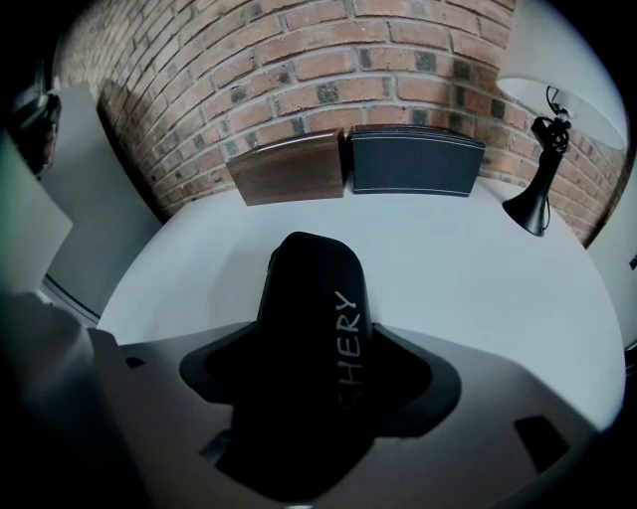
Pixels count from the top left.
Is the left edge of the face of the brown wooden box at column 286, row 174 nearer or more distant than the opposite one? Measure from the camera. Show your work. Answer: Normal (right, down, forward): x=-0.20, y=0.79, z=-0.57
Result: more distant
